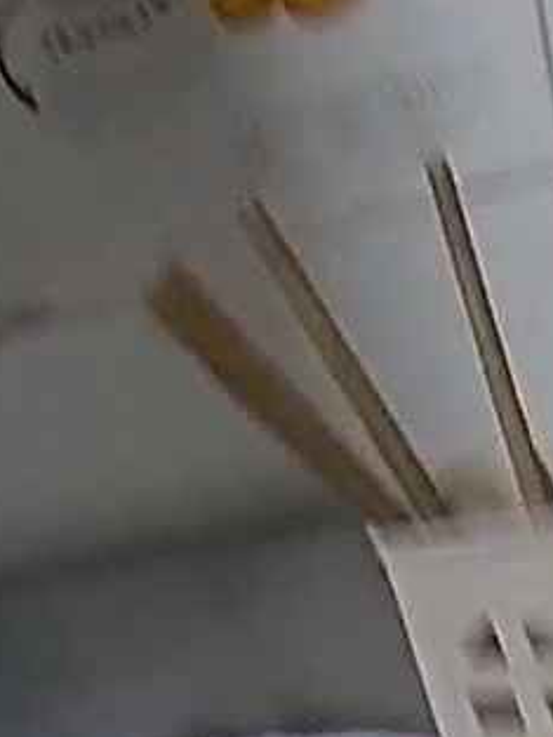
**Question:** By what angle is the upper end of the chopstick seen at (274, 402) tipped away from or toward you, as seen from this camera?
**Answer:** toward by 13°

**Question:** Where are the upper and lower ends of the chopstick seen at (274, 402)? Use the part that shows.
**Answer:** (150, 274) and (399, 532)

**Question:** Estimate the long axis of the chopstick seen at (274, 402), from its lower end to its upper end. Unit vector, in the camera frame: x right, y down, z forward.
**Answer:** [-0.67, -0.71, -0.20]

